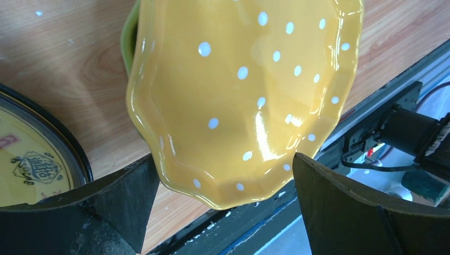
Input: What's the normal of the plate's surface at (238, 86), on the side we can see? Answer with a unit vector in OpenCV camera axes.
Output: (0.56, 0.34, -0.75)
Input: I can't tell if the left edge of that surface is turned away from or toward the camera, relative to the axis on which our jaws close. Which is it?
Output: toward
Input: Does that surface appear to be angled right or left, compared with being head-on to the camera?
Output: right
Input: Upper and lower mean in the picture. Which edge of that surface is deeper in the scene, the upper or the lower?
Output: lower
